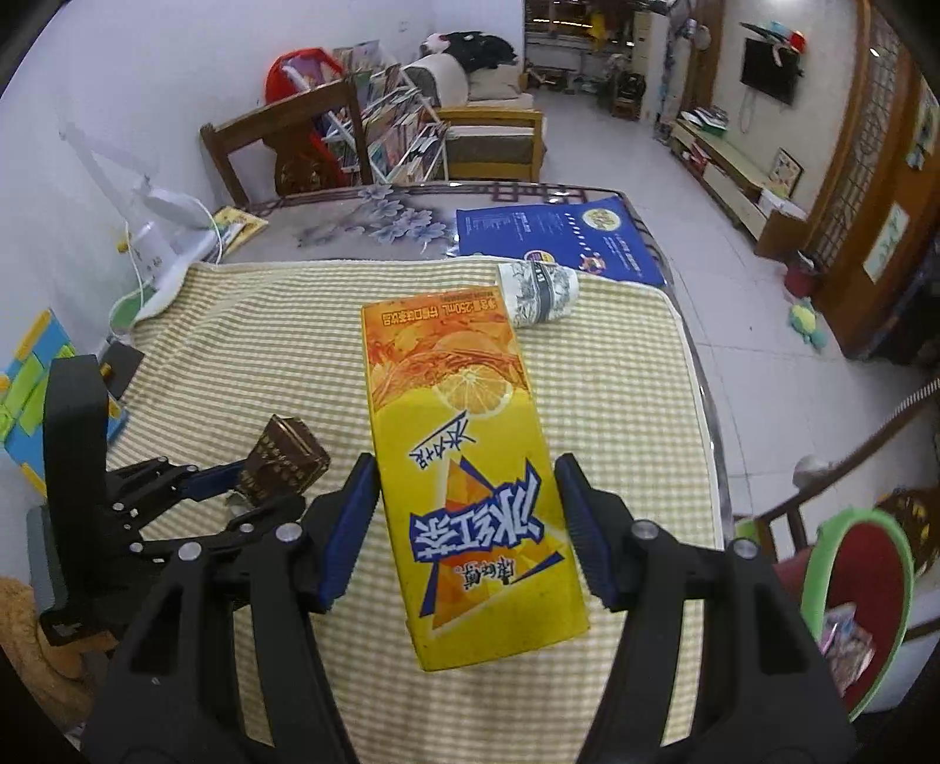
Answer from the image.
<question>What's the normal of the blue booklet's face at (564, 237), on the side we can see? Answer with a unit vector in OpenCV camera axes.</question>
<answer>(-0.05, -0.54, -0.84)</answer>
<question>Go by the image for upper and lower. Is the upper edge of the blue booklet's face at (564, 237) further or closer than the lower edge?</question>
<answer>further</answer>
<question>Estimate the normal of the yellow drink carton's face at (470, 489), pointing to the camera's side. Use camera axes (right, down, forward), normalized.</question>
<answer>(0.02, -0.48, -0.88)</answer>
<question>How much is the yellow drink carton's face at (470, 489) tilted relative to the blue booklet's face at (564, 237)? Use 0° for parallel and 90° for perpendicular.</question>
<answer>5°</answer>
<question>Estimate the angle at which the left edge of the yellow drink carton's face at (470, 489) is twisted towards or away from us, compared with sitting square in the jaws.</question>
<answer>0°</answer>
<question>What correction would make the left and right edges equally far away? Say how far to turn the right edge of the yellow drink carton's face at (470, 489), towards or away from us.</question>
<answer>turn it 1° towards us</answer>
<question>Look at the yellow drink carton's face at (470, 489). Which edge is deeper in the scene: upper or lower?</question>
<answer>upper</answer>
